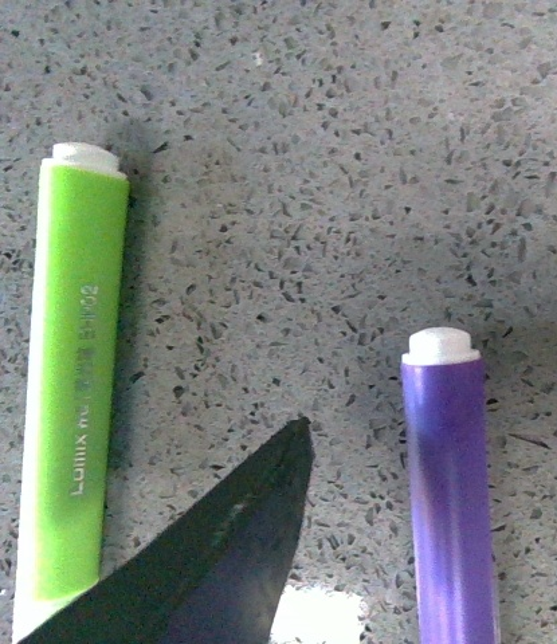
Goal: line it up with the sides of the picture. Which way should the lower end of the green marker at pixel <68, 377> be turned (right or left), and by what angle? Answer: turn it right by 4°
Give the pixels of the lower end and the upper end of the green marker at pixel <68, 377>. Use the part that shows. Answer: <50, 632> and <84, 143>
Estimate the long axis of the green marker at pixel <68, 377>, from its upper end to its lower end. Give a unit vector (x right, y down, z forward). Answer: (-0.09, 0.99, 0.07)
